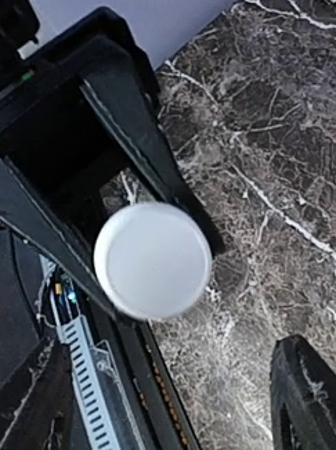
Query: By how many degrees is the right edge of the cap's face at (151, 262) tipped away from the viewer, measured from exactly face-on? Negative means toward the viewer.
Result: 5
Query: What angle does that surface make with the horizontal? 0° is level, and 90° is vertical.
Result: 48°
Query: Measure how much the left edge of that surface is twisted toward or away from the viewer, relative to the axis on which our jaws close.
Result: toward the viewer by 8°
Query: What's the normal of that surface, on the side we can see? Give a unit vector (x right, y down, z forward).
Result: x=0.12, y=-0.01, z=-0.99
